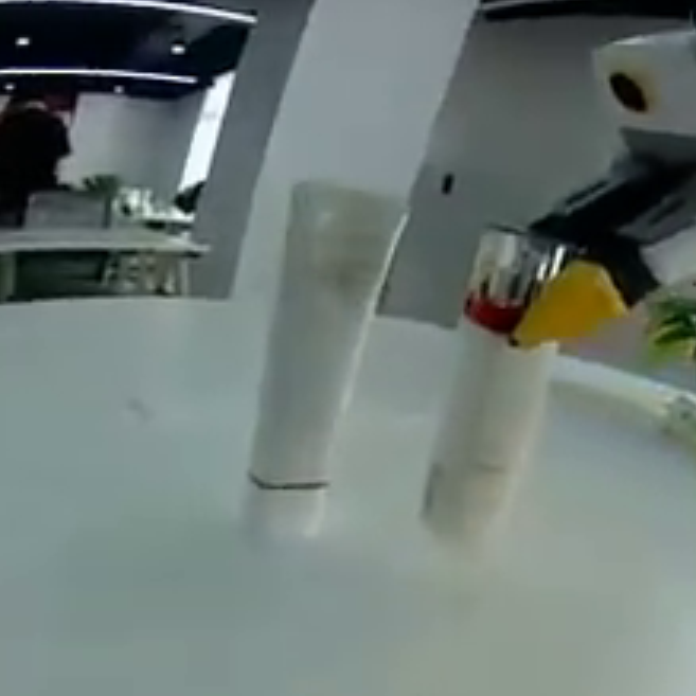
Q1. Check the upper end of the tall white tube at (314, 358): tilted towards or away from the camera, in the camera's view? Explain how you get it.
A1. Ends: upper (357, 187); lower (278, 532)
Axis, lower to upper (right, down, forward): (0.21, -0.96, -0.18)
Result: towards

